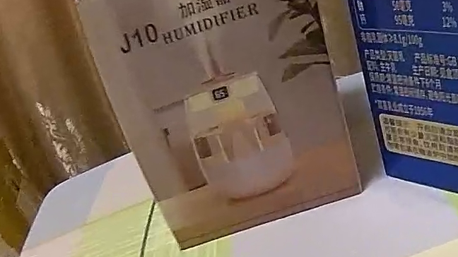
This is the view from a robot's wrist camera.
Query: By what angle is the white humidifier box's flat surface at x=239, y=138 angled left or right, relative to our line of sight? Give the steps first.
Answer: Normal (right, down, forward): [-0.04, 0.42, -0.91]
Result: 2 degrees left
